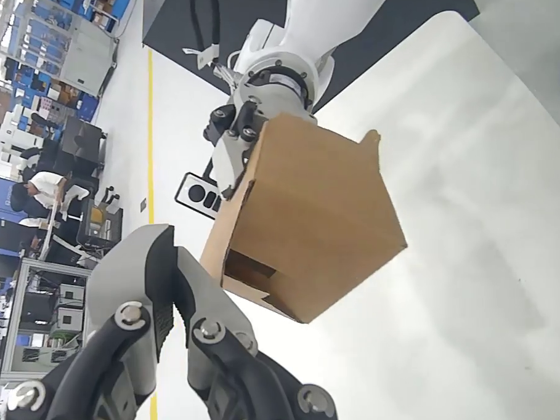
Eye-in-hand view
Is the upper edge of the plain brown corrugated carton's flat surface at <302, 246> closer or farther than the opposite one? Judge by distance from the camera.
closer
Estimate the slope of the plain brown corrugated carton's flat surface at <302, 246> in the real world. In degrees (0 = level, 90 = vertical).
60 degrees
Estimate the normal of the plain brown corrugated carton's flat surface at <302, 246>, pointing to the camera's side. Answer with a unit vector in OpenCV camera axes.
[-0.03, 0.50, -0.86]
